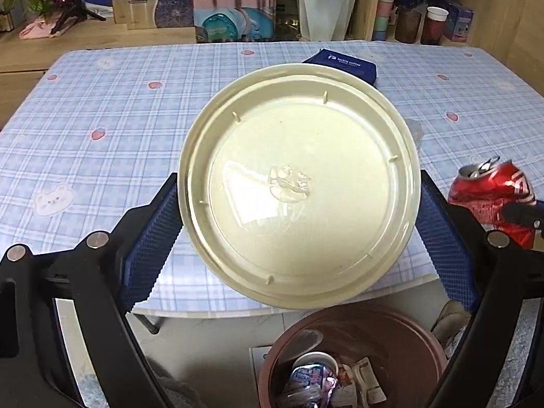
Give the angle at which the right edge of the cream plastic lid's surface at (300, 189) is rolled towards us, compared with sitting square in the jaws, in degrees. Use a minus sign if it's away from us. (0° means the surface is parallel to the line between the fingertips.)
1
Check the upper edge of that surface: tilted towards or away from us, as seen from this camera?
away
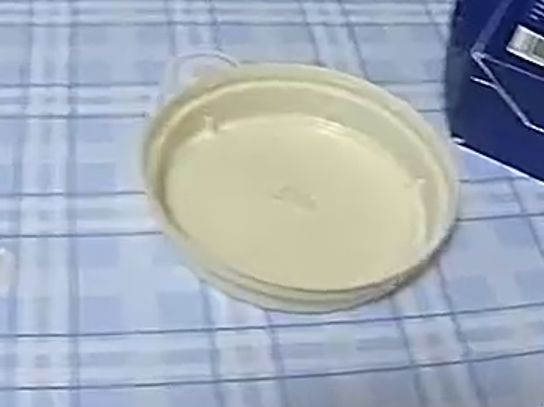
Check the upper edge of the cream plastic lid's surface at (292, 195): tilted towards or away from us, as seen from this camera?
away
